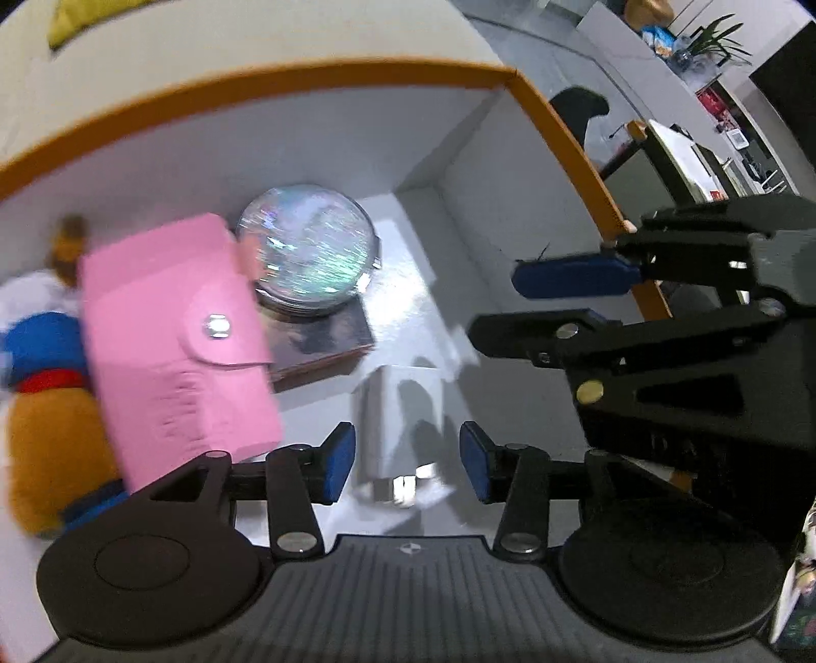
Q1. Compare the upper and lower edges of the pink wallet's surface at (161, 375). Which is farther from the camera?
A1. upper

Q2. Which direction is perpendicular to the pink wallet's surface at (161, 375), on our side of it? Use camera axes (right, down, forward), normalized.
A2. (0.38, -0.30, -0.88)

